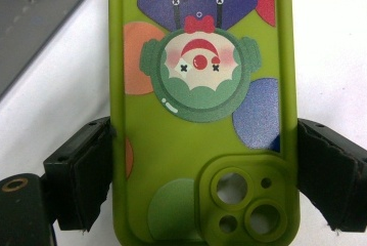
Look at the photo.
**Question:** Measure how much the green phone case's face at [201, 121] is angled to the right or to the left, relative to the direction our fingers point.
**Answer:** Left by 1 degree.

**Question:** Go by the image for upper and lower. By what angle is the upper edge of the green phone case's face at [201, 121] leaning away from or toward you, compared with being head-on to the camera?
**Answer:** Away by 2 degrees.

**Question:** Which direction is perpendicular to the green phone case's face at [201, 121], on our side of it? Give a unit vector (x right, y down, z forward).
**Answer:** (-0.02, -0.02, -1.00)

